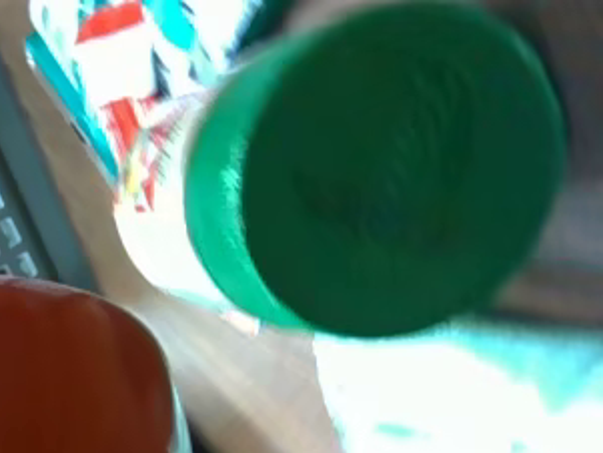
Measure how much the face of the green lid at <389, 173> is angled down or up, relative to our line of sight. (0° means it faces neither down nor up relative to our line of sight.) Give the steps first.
Normal (right, down, forward): x=0.45, y=0.10, z=-0.88
Result: down by 3°
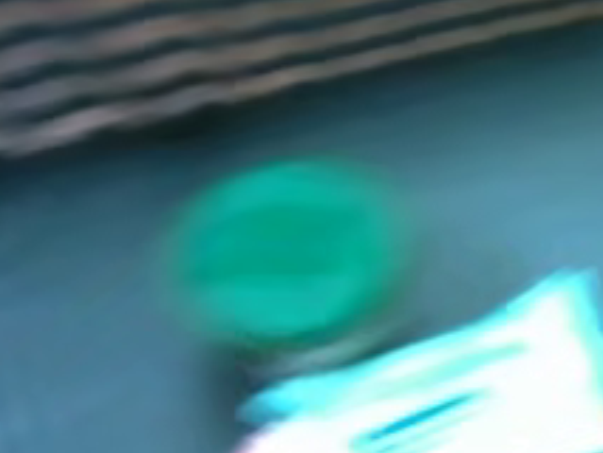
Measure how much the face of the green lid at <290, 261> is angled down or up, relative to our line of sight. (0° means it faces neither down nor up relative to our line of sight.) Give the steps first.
Normal (right, down, forward): x=-0.15, y=-0.29, z=-0.94
Result: up by 15°
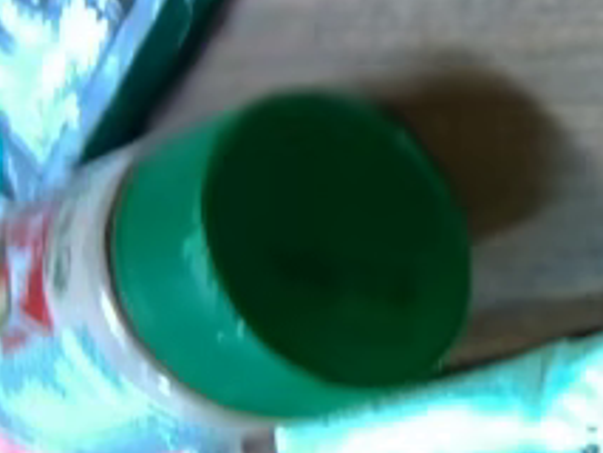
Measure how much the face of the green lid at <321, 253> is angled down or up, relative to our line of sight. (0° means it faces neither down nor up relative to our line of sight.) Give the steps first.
Normal (right, down, forward): x=0.53, y=-0.21, z=-0.82
Result: up by 13°
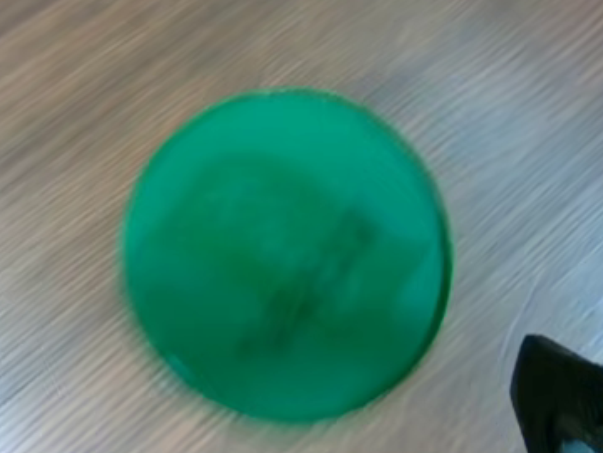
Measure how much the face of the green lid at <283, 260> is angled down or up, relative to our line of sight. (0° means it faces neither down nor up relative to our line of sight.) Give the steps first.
Normal (right, down, forward): x=0.19, y=-0.06, z=-0.98
Result: 0°
